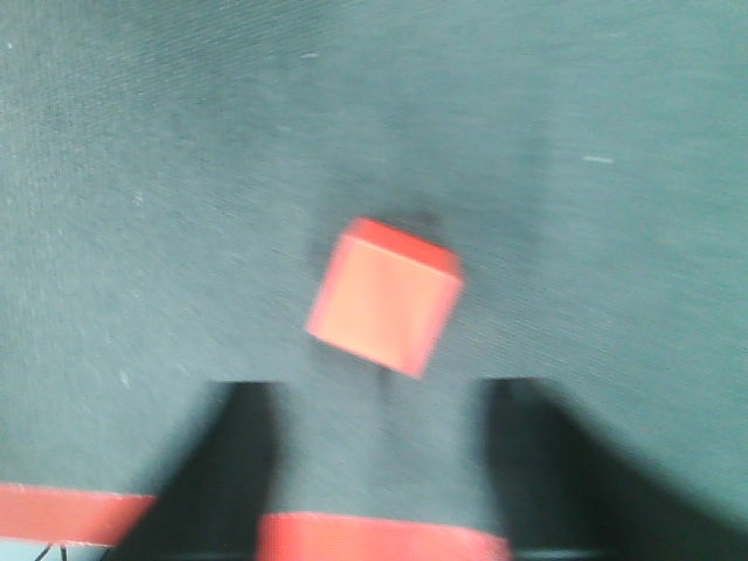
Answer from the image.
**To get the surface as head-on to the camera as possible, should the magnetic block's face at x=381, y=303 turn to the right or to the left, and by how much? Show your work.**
Normal (right, down, forward): (-0.14, 0.28, -0.95)
Result: Turn it right by 8 deg.

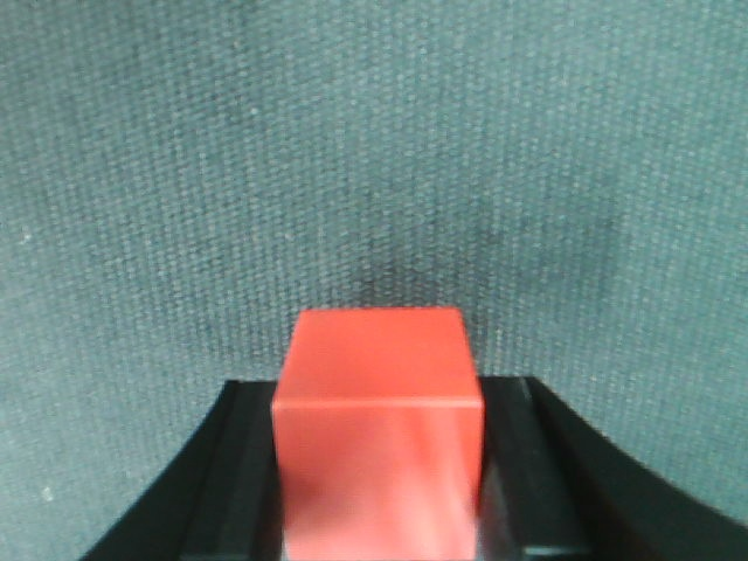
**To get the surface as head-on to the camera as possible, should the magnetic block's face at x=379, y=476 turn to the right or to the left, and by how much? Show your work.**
Normal (right, down, forward): (0.00, 0.41, -0.91)
Result: Turn it left by 1 deg.

